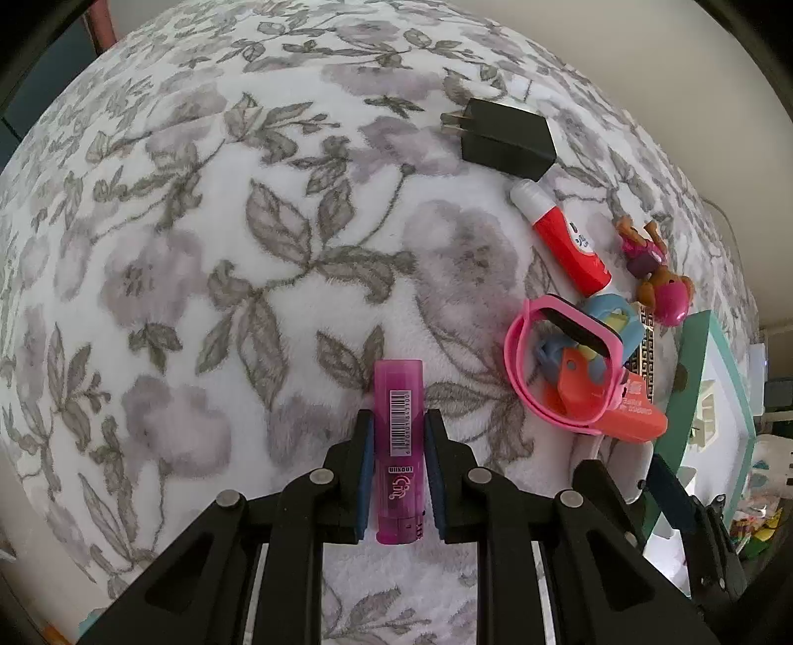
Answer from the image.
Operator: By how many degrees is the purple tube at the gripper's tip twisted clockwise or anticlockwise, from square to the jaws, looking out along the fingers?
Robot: 2 deg anticlockwise
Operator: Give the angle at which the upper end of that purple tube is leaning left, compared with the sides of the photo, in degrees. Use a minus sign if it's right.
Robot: 1
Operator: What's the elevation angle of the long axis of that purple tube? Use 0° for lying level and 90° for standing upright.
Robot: 1 deg
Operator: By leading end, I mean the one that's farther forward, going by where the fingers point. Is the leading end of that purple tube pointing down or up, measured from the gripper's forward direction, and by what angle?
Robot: 68 deg up
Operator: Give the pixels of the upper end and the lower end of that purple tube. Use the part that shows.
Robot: [396, 360] and [400, 544]
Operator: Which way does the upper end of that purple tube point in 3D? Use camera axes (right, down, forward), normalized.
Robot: (-0.02, -0.99, 0.17)
